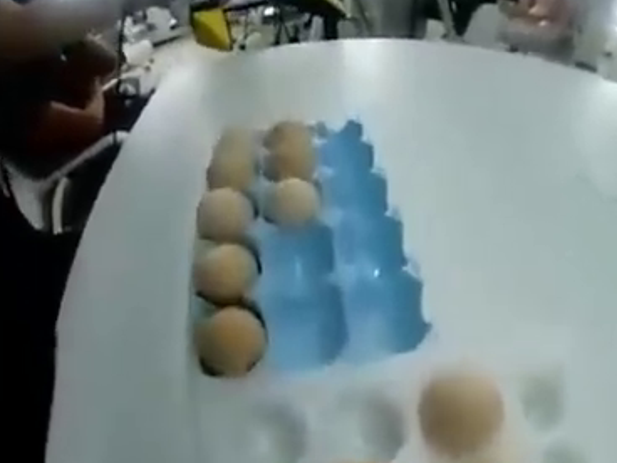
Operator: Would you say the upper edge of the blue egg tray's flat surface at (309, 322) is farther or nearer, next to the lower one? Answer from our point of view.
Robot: farther
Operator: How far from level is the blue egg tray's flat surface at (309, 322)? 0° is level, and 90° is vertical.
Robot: 1 degree
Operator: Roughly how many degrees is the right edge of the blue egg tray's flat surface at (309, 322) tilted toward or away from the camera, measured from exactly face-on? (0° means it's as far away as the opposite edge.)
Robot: toward the camera by 6 degrees
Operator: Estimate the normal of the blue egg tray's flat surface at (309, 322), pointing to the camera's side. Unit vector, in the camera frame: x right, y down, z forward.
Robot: (-0.08, -0.68, -0.73)
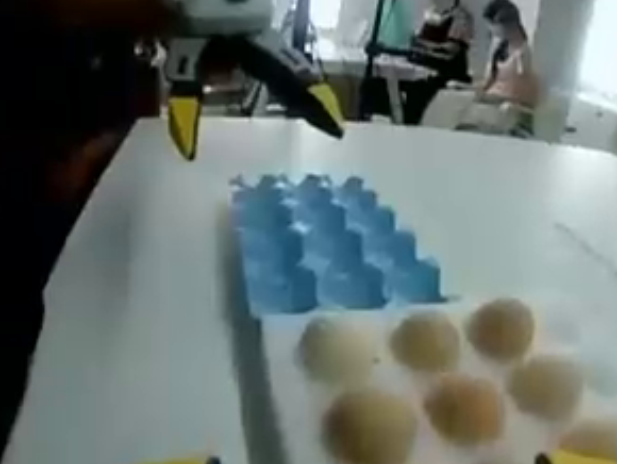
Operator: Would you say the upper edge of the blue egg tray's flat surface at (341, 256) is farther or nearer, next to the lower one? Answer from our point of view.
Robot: farther
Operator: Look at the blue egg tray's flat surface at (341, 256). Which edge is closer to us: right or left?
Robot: the left edge
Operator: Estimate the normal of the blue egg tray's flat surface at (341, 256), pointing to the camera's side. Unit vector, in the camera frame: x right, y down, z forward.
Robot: (0.12, -0.87, -0.47)
